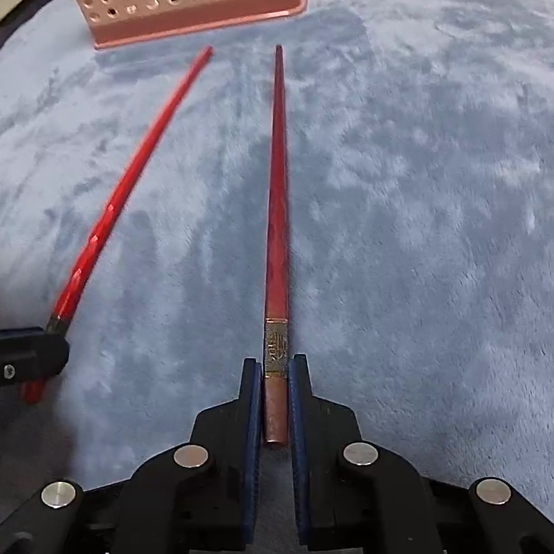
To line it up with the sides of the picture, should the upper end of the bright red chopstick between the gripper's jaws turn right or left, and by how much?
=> Turn it left by 1°
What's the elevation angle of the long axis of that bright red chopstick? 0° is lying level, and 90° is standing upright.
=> 4°
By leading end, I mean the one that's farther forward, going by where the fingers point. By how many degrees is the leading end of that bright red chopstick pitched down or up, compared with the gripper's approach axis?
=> Up by 41°
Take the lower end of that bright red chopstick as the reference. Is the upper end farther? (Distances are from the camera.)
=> Yep
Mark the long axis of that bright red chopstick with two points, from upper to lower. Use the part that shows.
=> (280, 45) and (275, 444)
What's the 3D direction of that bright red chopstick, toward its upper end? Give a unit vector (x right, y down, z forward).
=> x=0.01, y=-0.84, z=0.55
